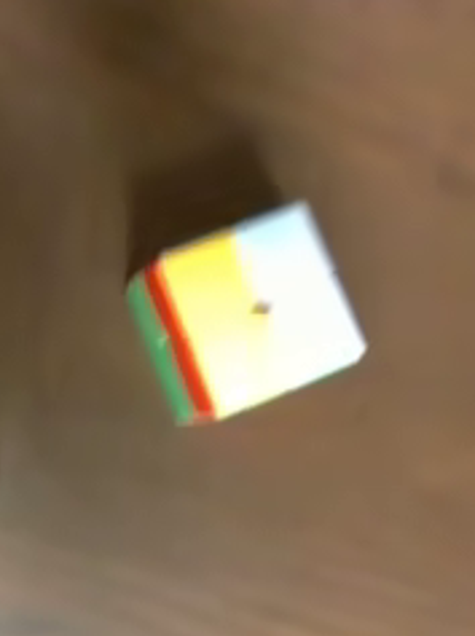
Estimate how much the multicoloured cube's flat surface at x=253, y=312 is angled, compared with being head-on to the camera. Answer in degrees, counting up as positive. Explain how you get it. Normal (right, down, forward): x=0.30, y=-0.12, z=-0.95
Result: 8
